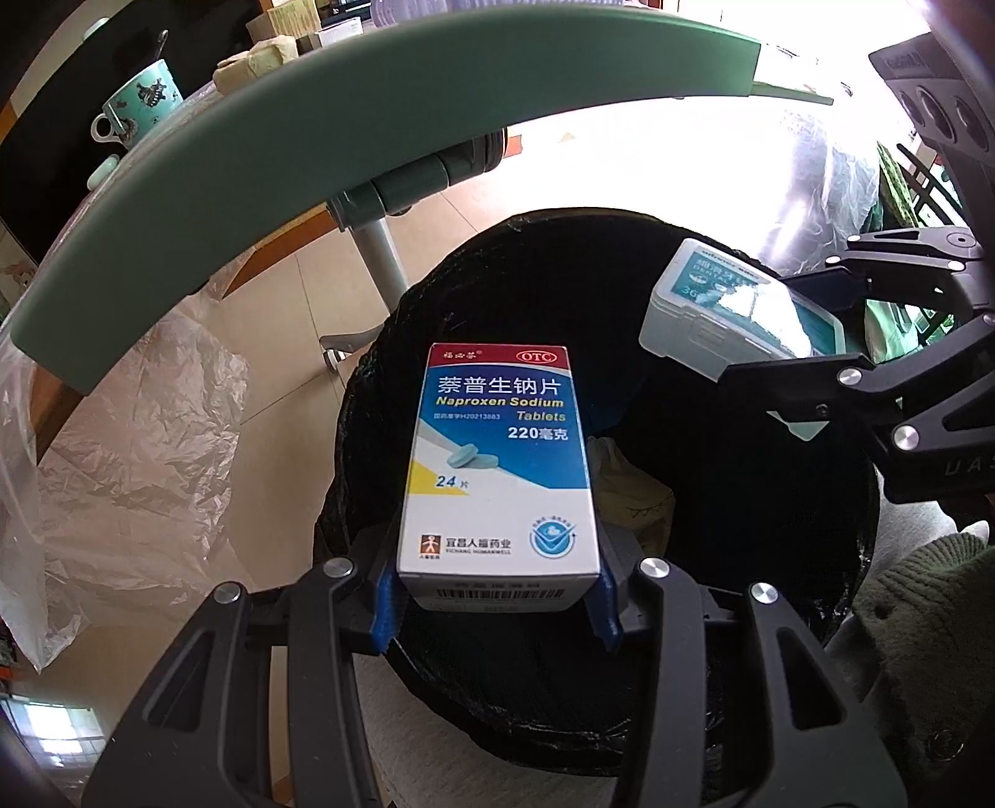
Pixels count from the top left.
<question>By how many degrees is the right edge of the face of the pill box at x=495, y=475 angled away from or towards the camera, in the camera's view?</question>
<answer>3 degrees away from the camera.</answer>
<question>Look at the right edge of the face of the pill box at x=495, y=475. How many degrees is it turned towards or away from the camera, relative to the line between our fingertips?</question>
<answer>1 degree away from the camera.</answer>
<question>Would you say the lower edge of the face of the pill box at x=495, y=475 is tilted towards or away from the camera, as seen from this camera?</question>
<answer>Towards the camera.</answer>
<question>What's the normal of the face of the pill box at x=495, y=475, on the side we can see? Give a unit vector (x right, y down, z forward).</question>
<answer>x=0.04, y=-0.65, z=-0.76</answer>
